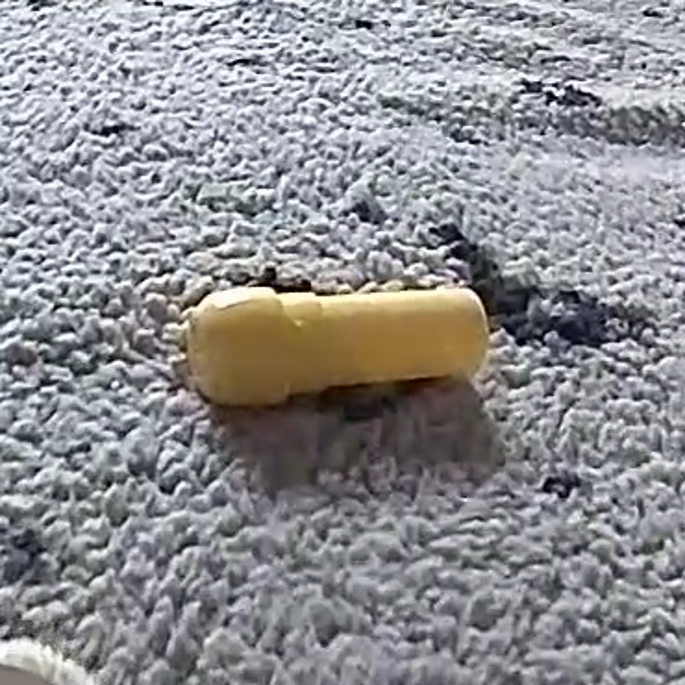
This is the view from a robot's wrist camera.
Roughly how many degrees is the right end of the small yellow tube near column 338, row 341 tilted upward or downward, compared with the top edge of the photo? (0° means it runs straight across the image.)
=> 6 deg upward
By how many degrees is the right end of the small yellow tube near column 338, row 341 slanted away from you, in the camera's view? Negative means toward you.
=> 24
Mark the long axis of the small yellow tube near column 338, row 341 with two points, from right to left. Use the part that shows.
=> column 488, row 328 and column 187, row 357
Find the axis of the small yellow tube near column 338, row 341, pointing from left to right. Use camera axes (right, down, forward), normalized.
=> (0.91, -0.10, 0.40)
